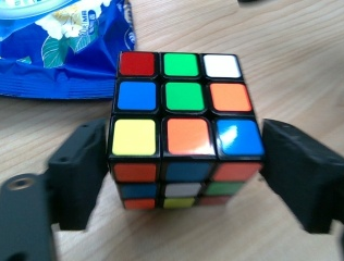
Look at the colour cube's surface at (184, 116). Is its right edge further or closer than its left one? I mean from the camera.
Further
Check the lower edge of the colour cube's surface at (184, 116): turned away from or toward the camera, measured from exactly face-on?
Toward the camera
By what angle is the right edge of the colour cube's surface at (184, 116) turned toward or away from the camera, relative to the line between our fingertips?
Away from the camera by 3°
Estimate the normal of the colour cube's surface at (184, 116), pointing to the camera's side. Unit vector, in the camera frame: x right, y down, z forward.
[0.09, -0.53, -0.85]
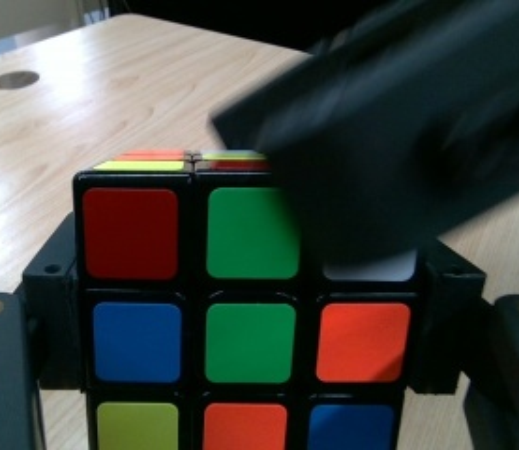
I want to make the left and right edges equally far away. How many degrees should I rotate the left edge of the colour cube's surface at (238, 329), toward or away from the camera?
Turn it away from the camera by 5°
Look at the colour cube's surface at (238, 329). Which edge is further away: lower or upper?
The lower edge
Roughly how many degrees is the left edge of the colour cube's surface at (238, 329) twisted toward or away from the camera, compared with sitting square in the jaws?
Away from the camera by 2°
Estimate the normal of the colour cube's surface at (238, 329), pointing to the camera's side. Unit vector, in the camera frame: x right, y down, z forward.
[0.13, 0.22, -0.97]
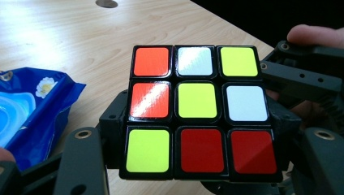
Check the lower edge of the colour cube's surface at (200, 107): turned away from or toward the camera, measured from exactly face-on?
Toward the camera
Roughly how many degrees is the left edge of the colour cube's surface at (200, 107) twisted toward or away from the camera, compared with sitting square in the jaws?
Away from the camera by 2°
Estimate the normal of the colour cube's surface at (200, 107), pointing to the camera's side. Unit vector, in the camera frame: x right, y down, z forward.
[-0.03, -0.38, -0.92]
